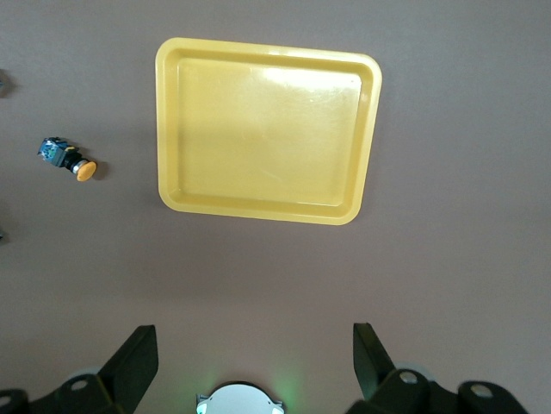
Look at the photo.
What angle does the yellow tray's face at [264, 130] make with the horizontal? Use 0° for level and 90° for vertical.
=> 0°
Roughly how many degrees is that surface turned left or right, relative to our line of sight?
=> left by 4°
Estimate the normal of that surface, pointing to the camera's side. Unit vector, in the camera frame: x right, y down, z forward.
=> [-0.04, 0.32, -0.95]
